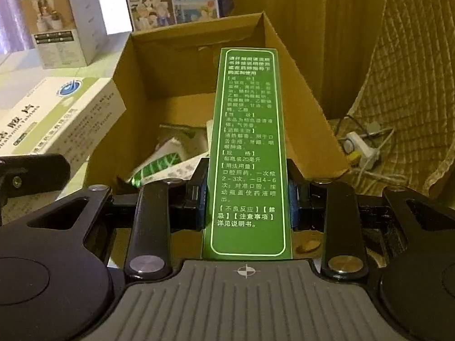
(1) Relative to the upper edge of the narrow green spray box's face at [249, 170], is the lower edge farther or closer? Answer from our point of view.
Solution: Closer.
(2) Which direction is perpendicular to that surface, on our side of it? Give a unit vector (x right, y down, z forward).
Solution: [-0.03, -0.52, -0.85]
